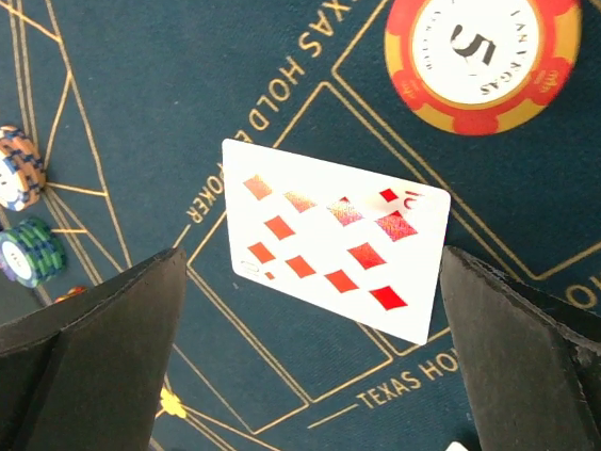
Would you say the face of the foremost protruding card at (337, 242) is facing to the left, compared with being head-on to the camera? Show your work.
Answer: Normal (right, down, forward): x=-0.52, y=0.44, z=-0.73
Result: Yes
